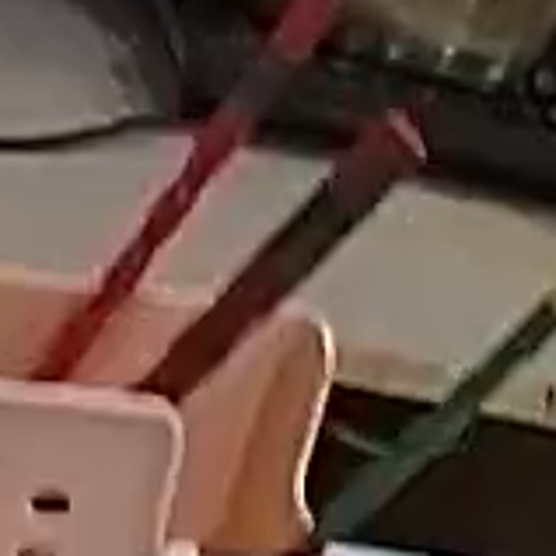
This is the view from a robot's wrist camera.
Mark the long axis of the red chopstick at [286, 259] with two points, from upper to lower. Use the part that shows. [415, 120] and [157, 397]
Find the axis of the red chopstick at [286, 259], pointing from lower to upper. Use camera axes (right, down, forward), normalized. x=0.66, y=-0.71, z=-0.23
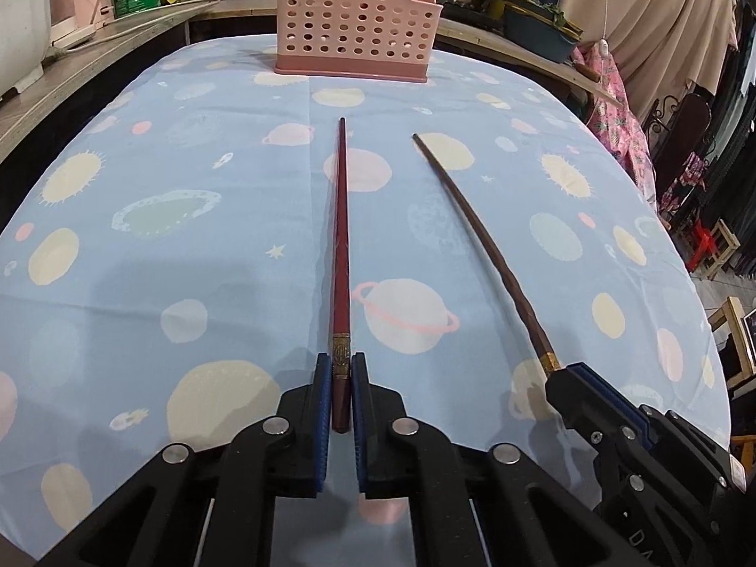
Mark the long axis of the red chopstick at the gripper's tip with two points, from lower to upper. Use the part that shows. [340, 432] and [341, 118]
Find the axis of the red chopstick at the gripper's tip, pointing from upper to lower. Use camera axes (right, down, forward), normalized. x=0.06, y=0.81, z=-0.58
